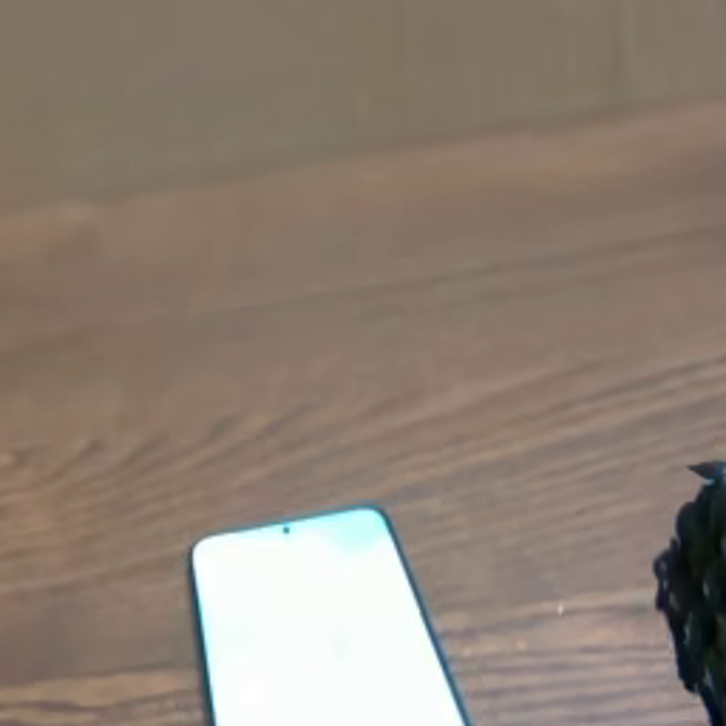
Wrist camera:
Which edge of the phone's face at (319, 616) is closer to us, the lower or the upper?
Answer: Lower
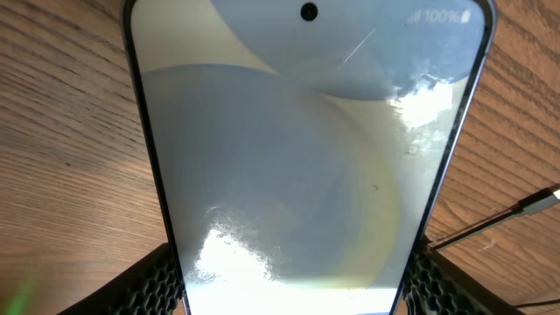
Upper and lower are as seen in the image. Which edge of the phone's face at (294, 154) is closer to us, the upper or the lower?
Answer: Upper
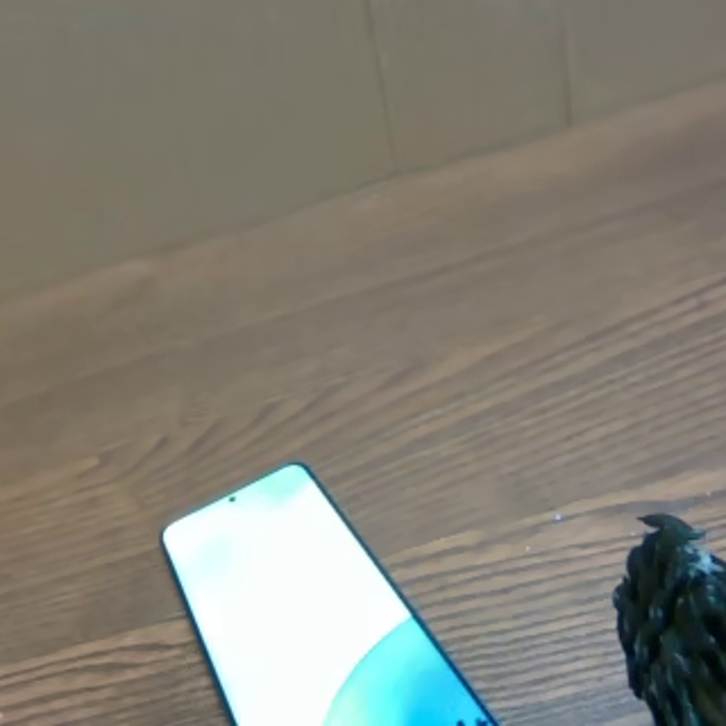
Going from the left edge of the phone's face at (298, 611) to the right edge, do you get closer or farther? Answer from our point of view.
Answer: Closer
